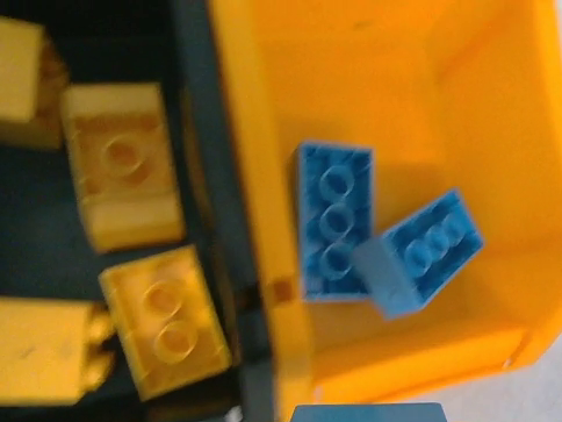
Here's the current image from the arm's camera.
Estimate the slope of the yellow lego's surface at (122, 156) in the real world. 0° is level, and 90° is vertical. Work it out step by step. Normal (right, down, forward): x=0.12, y=-0.20, z=-0.97
Up: x=0.16, y=-0.17, z=-0.97
Result: 3 degrees
